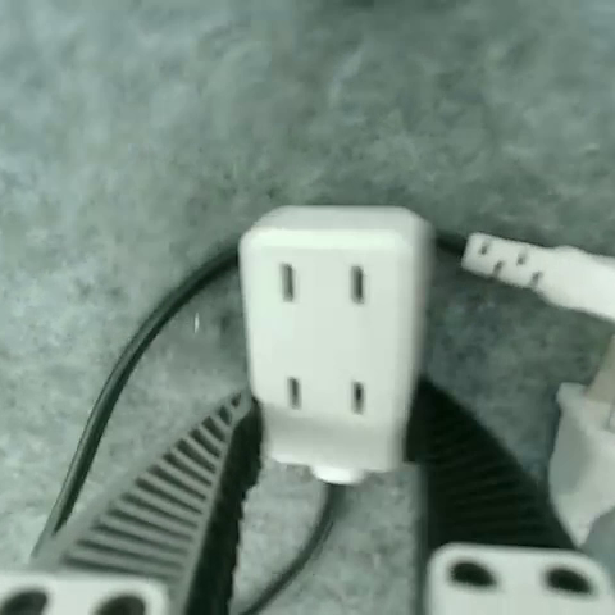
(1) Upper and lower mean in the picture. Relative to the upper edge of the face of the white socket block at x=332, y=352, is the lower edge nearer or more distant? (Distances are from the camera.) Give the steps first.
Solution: Normal (right, down, forward): x=-0.26, y=0.38, z=-0.89
Result: more distant
